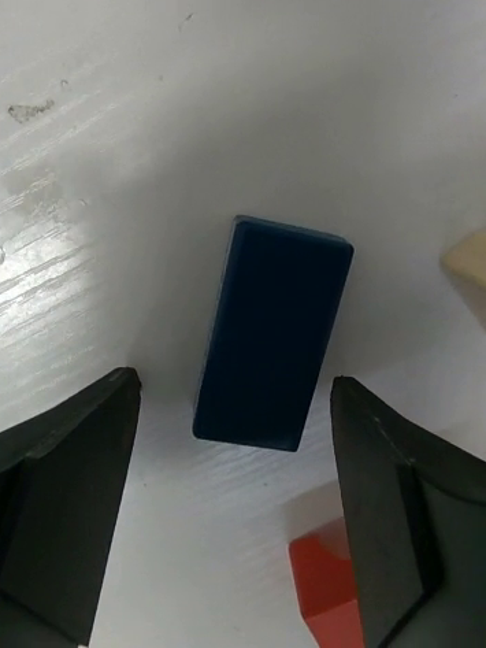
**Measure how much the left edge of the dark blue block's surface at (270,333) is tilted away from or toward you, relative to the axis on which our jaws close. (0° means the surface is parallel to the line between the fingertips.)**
toward me by 5 degrees

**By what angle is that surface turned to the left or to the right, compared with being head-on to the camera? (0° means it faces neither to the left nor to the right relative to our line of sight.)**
to the right by 6 degrees

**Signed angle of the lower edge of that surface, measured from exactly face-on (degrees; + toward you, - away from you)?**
-21

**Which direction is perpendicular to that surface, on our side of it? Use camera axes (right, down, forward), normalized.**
[0.05, 0.33, -0.94]

